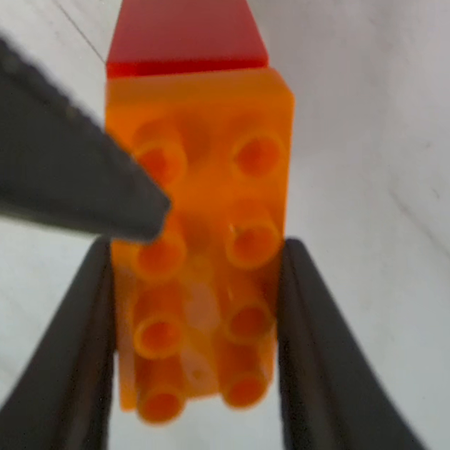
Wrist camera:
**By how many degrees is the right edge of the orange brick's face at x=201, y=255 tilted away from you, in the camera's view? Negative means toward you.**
6

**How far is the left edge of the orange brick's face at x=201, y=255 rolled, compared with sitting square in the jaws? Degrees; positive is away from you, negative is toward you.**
-4

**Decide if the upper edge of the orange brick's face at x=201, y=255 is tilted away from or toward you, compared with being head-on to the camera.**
toward

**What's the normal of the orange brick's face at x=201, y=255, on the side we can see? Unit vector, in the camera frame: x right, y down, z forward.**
x=0.13, y=0.55, z=-0.82

